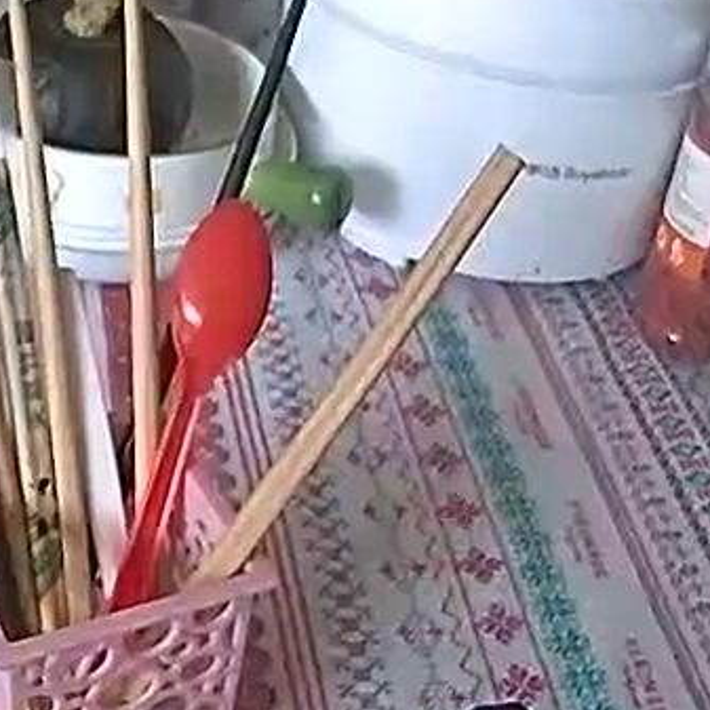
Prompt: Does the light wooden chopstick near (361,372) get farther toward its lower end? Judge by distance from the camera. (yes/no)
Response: yes

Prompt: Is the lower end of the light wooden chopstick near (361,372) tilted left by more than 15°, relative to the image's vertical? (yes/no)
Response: yes

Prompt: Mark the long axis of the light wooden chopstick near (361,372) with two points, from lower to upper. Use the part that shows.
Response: (202,589) and (511,151)

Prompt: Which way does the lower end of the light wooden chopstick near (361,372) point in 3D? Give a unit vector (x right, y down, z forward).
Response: (-0.57, 0.79, 0.22)

